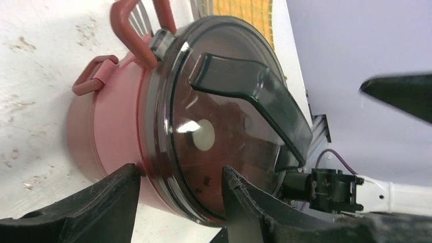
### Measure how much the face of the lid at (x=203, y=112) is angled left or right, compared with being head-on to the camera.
44° right

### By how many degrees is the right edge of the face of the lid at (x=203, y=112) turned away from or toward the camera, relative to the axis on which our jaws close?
41° away from the camera

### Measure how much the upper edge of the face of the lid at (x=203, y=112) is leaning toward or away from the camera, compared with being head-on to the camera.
3° away from the camera

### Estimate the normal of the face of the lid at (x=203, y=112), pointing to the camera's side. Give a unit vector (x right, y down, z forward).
[0.73, -0.01, -0.68]

